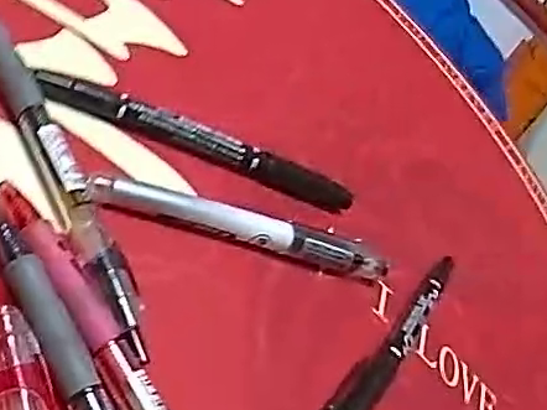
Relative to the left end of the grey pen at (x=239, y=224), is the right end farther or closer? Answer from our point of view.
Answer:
farther
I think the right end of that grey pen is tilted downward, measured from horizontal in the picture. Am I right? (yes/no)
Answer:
yes
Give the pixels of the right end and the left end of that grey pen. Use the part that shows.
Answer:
(x=388, y=269) and (x=88, y=183)
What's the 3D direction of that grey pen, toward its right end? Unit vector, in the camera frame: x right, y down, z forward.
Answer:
(0.79, 0.23, 0.56)
